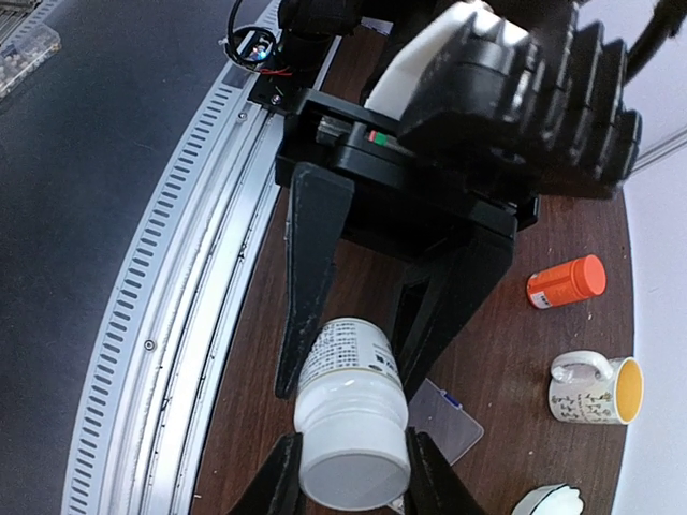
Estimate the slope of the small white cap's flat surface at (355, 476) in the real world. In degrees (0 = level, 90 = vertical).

36 degrees

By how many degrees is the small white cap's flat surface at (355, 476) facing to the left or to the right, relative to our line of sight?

right by 5 degrees

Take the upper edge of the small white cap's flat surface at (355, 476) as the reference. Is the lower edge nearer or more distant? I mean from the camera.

more distant

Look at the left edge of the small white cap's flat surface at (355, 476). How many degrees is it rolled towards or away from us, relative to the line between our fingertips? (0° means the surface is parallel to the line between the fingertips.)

towards by 3 degrees

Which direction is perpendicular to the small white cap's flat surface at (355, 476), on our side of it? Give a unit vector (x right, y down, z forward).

[0.03, 0.28, -0.96]

